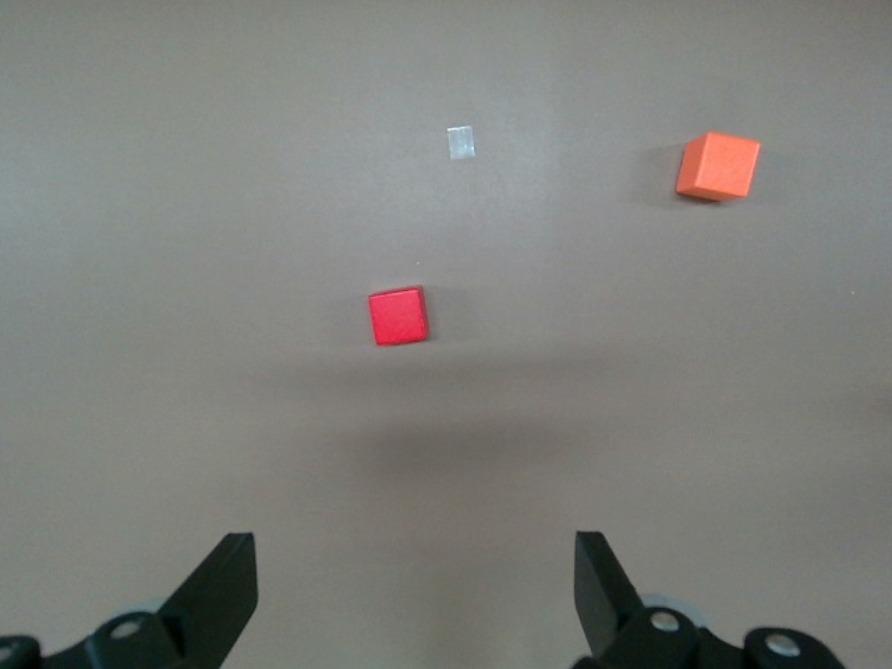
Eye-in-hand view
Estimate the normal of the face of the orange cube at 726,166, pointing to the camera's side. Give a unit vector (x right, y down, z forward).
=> (-0.07, 0.16, -0.99)
